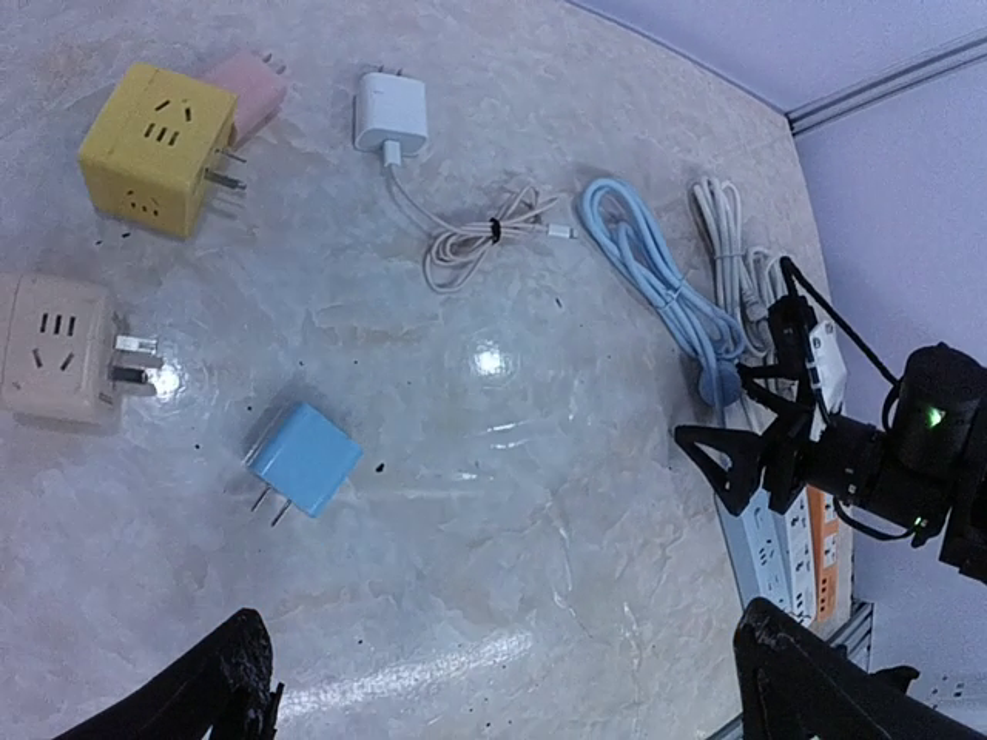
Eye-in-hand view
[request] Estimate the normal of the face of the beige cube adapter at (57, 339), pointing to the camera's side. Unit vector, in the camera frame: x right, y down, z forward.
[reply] [0.52, -0.14, -0.84]
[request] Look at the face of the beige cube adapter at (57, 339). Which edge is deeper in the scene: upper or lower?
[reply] The upper edge.
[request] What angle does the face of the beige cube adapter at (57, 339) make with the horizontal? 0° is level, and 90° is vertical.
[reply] 1 degree.
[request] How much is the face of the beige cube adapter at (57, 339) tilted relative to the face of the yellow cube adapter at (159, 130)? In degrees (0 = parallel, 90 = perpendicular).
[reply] 1 degree.
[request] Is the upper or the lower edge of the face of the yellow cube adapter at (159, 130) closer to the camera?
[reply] The lower edge.
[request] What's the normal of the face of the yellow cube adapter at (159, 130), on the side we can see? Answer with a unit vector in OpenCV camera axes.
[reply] [0.51, -0.12, -0.85]
